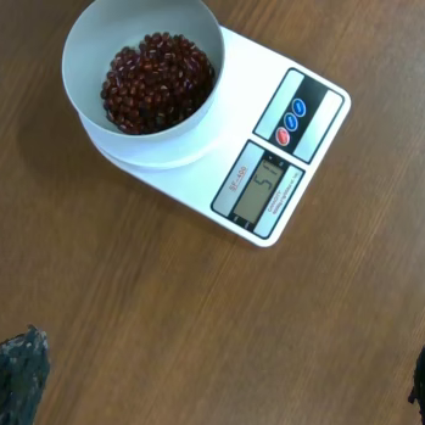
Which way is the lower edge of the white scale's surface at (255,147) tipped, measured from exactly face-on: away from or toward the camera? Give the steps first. Normal (right, down, forward): x=-0.04, y=-0.10, z=-0.99
Result: Toward
